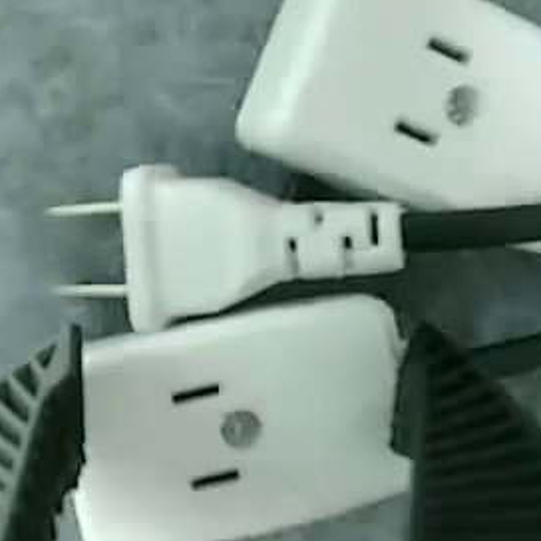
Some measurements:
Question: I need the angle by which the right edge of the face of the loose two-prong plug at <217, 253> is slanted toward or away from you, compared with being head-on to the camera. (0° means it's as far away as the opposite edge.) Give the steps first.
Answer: Normal (right, down, forward): x=-0.12, y=0.08, z=-0.99
Result: 10 deg toward me.

